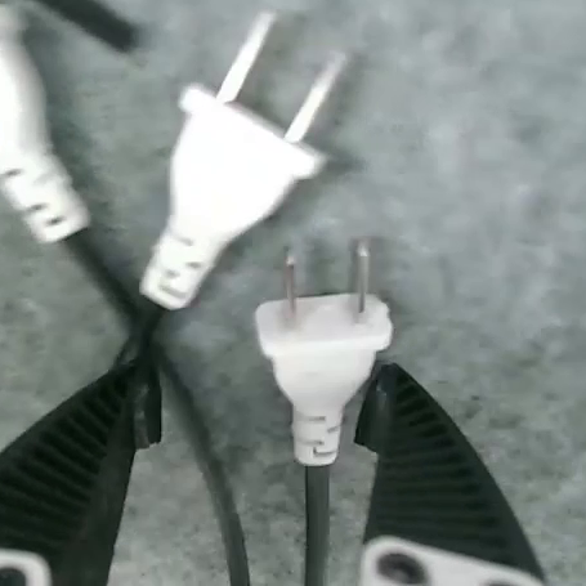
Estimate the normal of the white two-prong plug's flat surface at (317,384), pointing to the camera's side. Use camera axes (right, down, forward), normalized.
(0.09, 0.52, -0.85)
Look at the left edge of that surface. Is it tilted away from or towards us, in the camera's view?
Towards
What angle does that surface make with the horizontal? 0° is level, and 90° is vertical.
3°
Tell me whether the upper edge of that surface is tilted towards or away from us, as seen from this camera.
Towards
